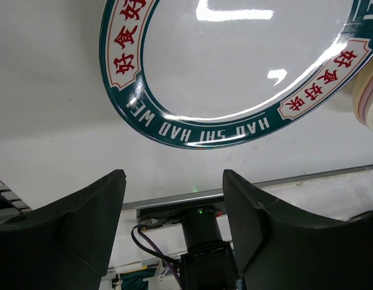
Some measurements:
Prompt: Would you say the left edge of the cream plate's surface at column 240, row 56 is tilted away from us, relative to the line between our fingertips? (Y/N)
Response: N

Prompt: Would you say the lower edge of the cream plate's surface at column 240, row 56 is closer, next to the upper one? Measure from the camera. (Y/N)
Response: N

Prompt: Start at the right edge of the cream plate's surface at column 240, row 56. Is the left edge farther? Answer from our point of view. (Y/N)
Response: N

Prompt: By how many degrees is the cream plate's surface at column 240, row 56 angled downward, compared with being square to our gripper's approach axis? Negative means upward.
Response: 6

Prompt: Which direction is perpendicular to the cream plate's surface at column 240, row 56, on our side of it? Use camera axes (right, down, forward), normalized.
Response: (0.21, 0.81, -0.54)

